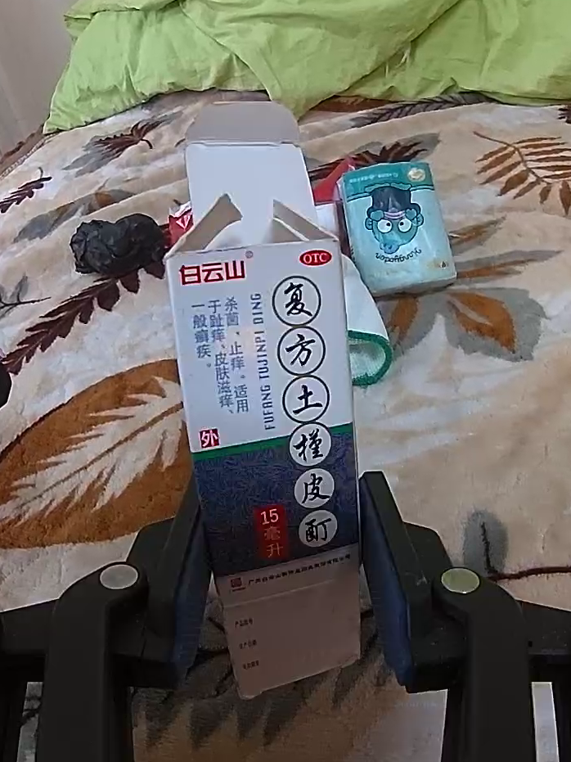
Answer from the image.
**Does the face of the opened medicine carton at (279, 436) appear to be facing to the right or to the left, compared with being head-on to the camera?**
Right

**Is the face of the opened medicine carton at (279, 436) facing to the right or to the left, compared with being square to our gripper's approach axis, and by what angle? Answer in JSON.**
{"direction": "right", "degrees": 14}

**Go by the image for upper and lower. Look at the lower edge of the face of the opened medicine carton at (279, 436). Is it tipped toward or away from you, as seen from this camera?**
Away

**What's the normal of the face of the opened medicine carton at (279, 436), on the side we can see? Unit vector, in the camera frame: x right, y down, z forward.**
[0.24, 0.17, -0.96]

